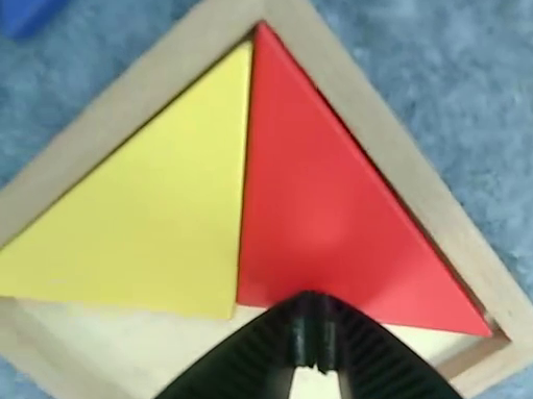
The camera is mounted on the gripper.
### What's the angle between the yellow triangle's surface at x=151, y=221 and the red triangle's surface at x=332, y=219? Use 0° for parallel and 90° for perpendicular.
3 deg

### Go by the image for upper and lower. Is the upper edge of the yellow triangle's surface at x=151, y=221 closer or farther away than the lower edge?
Closer

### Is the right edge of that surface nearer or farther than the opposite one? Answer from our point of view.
Nearer

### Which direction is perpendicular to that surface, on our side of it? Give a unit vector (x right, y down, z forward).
[-0.14, 0.34, -0.93]

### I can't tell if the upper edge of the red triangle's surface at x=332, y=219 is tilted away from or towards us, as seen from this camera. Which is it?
Towards

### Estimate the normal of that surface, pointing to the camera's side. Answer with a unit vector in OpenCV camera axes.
[-0.17, 0.37, -0.91]

